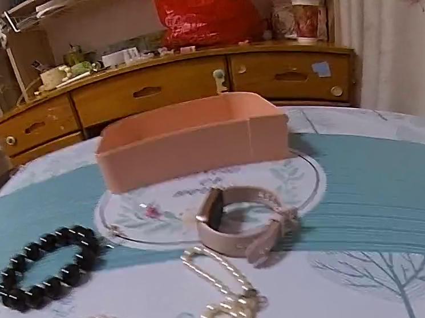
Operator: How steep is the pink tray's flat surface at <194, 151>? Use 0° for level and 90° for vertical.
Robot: 89 degrees
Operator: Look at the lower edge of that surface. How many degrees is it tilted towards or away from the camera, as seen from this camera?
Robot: 19 degrees away from the camera
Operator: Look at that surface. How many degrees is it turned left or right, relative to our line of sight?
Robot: 6 degrees right
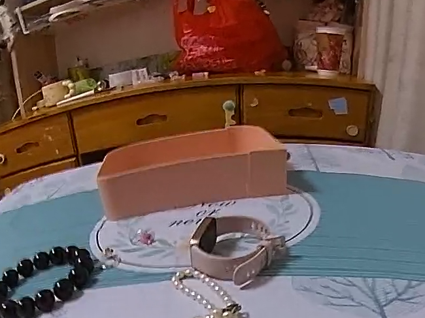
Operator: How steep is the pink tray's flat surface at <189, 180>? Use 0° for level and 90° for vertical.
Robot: 90 degrees
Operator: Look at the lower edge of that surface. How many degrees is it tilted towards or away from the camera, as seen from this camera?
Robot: 18 degrees away from the camera
